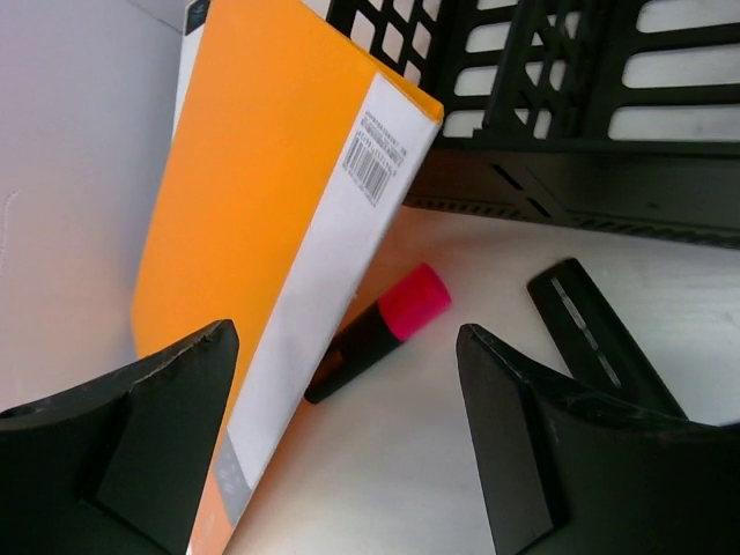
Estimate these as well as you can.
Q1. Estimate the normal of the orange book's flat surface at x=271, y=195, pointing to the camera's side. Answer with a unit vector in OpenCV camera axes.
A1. [-0.78, -0.02, -0.62]

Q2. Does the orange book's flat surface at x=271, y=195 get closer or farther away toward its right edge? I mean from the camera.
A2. Closer.

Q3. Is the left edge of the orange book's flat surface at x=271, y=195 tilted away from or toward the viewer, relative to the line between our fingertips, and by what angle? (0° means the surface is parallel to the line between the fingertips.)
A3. Away by 52°.

